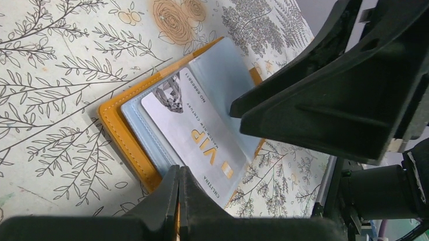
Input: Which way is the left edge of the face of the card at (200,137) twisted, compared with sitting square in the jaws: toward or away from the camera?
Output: toward
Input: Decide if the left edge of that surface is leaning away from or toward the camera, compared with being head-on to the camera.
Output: toward
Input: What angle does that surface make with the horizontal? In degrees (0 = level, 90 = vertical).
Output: 2°
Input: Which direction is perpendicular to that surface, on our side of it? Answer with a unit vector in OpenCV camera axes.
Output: [0.73, -0.29, -0.61]
